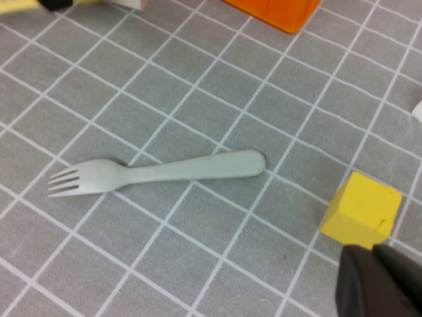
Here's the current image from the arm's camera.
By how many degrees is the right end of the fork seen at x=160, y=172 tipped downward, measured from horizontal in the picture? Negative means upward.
-5
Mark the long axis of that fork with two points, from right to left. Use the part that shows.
x=265, y=162 and x=47, y=182
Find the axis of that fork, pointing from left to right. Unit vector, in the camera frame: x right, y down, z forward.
(0.98, -0.09, 0.20)
